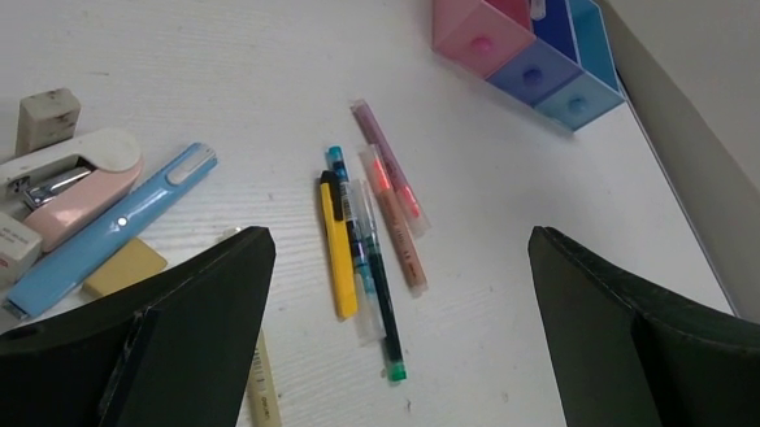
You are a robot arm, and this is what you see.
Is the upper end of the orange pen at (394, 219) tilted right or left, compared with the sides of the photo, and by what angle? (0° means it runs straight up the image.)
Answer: left by 21 degrees
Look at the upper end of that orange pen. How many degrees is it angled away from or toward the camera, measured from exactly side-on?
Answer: away by 14 degrees
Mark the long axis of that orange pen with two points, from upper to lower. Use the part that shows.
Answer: (366, 147) and (423, 293)
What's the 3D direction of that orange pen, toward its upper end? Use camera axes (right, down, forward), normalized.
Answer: [-0.34, -0.90, 0.26]
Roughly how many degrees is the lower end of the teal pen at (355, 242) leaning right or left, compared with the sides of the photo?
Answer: right by 12 degrees
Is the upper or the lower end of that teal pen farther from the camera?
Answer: upper
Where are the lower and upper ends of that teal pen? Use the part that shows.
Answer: (376, 342) and (336, 145)
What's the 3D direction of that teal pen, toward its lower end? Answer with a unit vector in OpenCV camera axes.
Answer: [0.21, 0.94, -0.25]
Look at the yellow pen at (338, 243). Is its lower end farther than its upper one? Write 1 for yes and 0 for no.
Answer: 0
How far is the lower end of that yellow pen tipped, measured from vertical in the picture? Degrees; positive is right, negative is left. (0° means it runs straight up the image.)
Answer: 8
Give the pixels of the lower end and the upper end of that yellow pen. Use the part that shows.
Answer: (349, 317) and (327, 170)
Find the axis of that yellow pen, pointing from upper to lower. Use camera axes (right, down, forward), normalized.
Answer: [0.17, 0.94, -0.31]
